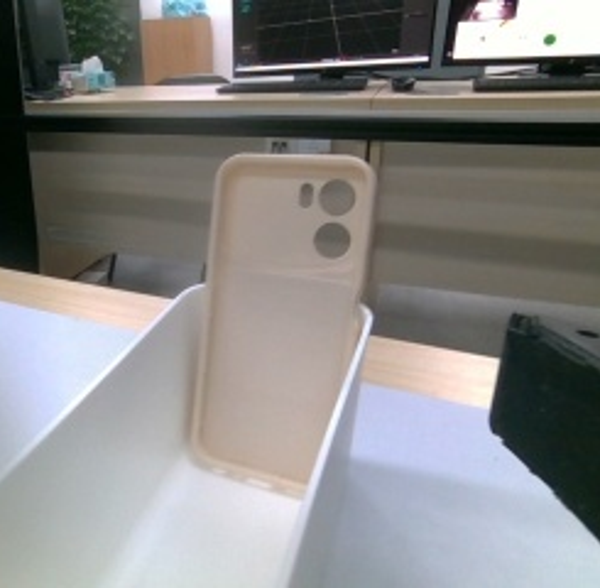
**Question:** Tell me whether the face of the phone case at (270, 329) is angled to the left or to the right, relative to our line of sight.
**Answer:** left

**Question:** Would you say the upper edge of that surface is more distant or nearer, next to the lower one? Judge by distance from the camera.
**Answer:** nearer

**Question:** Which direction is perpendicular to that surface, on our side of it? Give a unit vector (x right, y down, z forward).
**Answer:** [-0.20, 0.09, -0.98]

